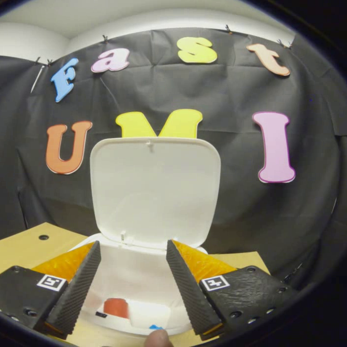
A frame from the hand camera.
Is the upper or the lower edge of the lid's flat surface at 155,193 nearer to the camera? the upper edge
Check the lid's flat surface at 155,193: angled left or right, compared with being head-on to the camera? left
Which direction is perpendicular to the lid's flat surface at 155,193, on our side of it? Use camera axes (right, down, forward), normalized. (-0.10, 0.16, -0.98)
